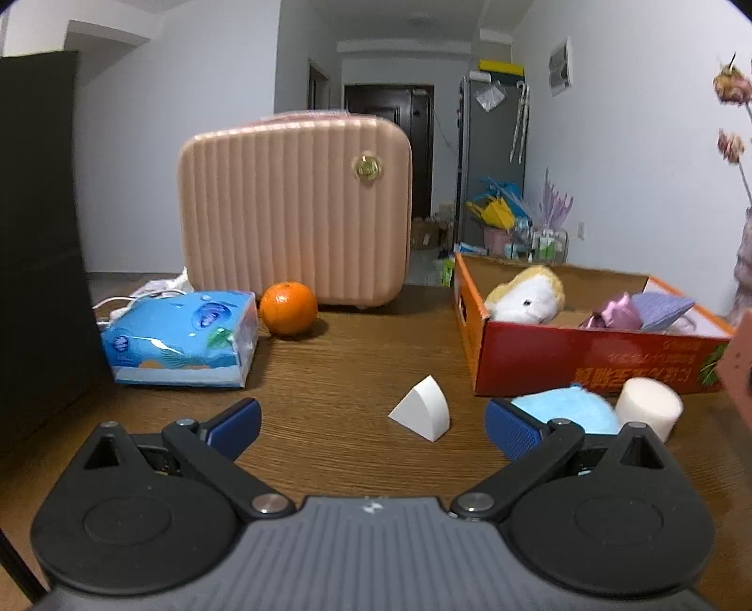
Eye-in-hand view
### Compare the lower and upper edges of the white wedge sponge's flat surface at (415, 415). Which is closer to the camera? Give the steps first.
Normal (right, down, forward): (-0.68, 0.26, -0.68)
Result: Upper

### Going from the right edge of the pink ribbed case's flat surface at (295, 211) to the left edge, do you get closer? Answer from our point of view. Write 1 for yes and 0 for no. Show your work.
Normal (right, down, forward): (-0.08, 0.37, -0.93)
Result: 0

